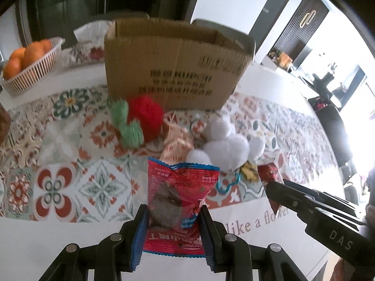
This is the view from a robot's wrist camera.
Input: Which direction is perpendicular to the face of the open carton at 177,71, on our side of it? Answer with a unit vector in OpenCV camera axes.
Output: x=0.20, y=0.87, z=-0.46
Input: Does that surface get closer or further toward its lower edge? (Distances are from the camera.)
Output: Further
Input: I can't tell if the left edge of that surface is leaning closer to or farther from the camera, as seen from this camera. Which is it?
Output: Closer to the camera
